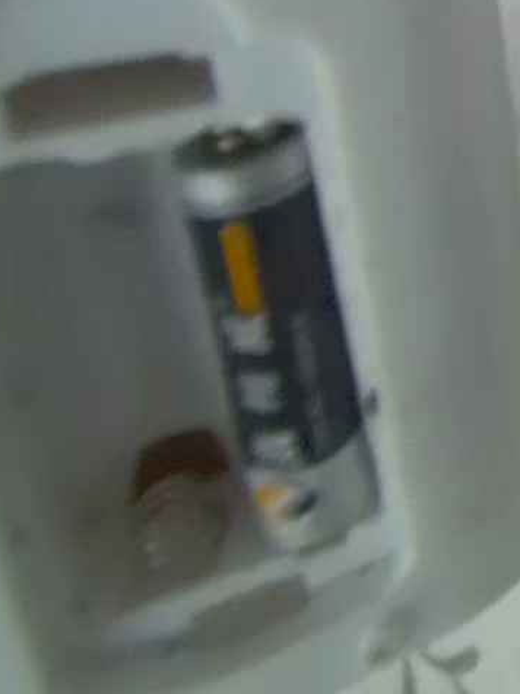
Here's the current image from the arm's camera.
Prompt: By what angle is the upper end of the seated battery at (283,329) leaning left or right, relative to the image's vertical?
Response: left by 12 deg

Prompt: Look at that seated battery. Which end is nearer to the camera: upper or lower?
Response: the upper end

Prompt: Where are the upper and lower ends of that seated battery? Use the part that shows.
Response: (238,121) and (330,549)

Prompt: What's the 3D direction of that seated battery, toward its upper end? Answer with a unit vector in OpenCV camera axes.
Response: x=-0.24, y=-0.74, z=-0.63

